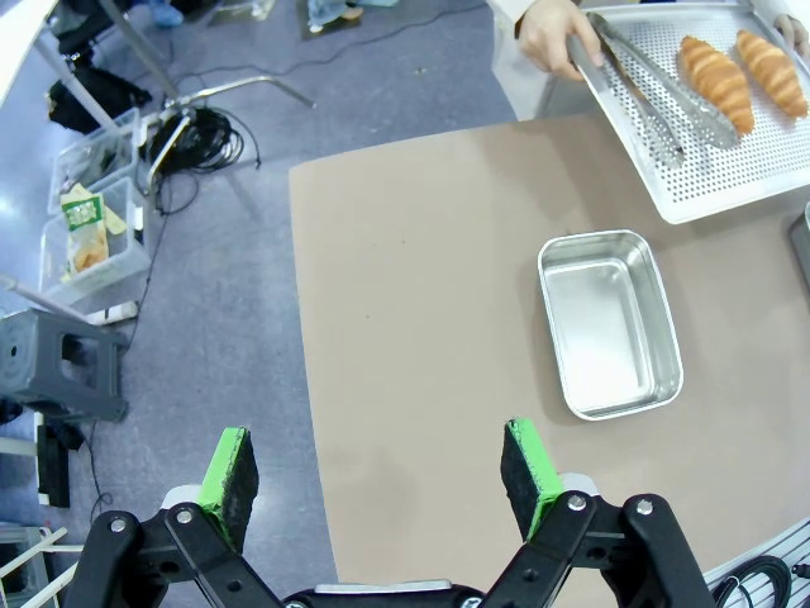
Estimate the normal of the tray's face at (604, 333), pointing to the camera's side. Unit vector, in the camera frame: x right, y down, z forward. x=-0.12, y=-0.28, z=-0.95
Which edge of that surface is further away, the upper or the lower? upper
